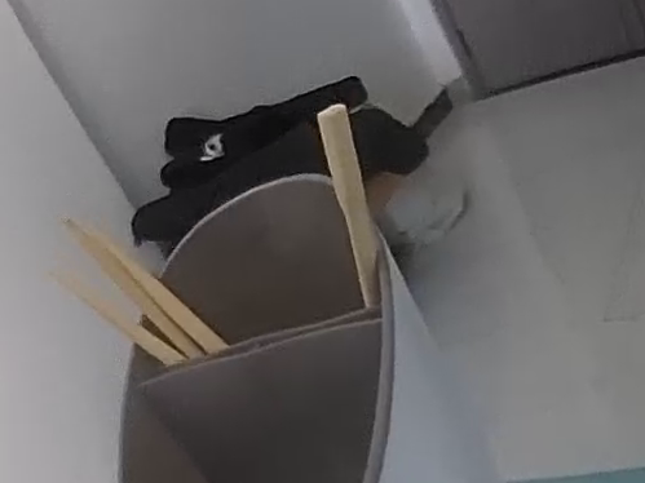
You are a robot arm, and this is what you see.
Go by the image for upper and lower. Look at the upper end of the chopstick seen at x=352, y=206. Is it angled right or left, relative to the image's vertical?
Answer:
Left
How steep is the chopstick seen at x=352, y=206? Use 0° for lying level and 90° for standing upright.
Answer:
71 deg
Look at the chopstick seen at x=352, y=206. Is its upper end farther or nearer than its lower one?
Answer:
Nearer
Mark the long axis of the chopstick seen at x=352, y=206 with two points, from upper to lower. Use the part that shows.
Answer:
x=330, y=106 and x=376, y=307
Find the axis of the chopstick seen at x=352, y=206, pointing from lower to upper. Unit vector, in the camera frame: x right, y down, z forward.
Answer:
[-0.22, -0.85, -0.48]
